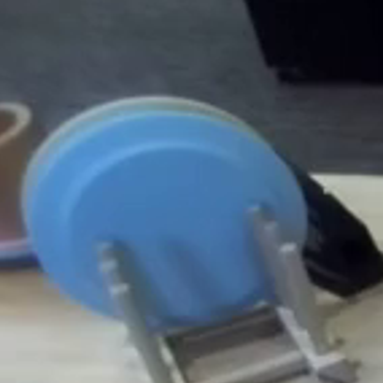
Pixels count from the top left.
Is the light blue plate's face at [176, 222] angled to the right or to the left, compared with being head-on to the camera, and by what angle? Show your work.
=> Normal (right, down, forward): x=0.25, y=0.44, z=-0.86
Result: 16° right.
